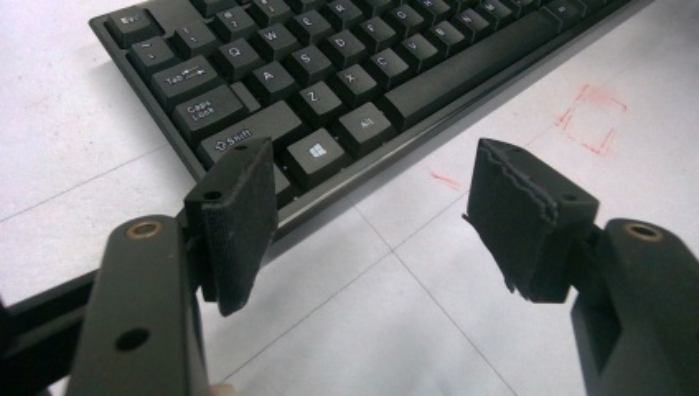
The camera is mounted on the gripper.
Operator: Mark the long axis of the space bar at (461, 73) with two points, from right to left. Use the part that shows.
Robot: (552, 20) and (385, 118)
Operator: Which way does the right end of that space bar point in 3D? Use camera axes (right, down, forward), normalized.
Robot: (0.77, -0.52, 0.37)
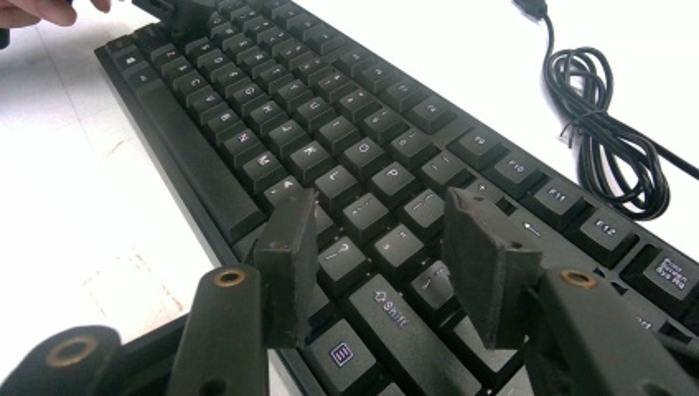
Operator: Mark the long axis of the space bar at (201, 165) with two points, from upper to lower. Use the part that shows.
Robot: (147, 89) and (248, 233)
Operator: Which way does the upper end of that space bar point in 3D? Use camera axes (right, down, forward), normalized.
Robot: (-0.61, -0.62, 0.50)
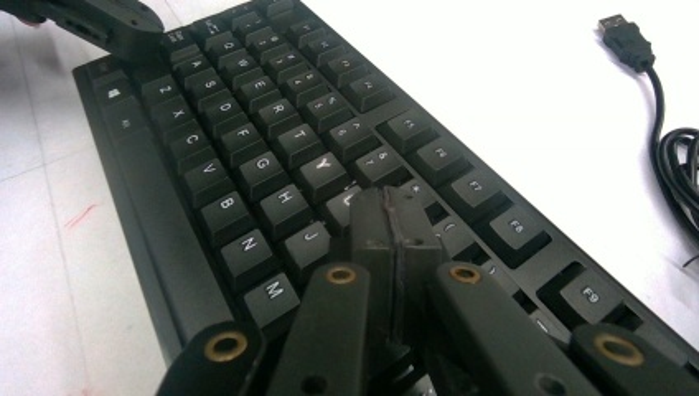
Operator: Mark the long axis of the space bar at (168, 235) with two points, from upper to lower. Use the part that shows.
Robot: (129, 135) and (207, 332)
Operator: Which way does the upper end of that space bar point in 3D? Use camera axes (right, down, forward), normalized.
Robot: (-0.54, -0.70, 0.47)
